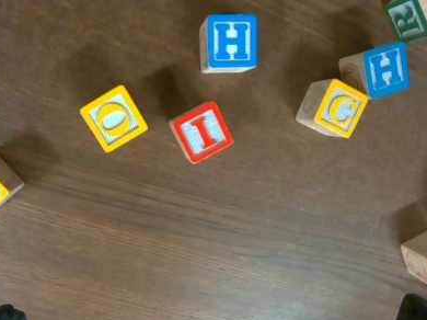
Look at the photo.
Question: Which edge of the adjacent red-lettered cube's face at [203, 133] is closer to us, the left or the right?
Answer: left

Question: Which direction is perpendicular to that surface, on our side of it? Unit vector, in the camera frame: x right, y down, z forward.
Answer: (0.21, 0.14, -0.97)

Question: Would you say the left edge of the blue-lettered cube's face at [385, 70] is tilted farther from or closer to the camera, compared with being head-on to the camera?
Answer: closer

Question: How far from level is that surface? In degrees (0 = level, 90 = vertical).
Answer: 1°

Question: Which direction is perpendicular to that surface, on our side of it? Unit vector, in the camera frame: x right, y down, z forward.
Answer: (0.19, 0.10, -0.98)

